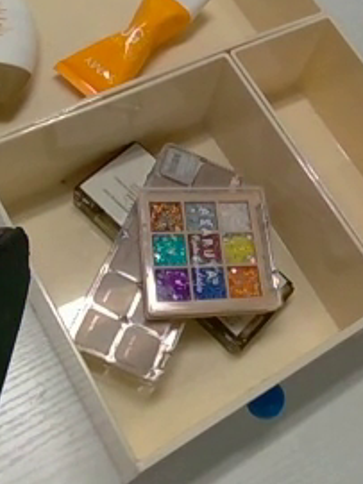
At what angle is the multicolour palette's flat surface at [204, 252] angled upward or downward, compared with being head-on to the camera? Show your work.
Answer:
Normal (right, down, forward): x=0.19, y=-0.40, z=-0.90
Result: 23° up
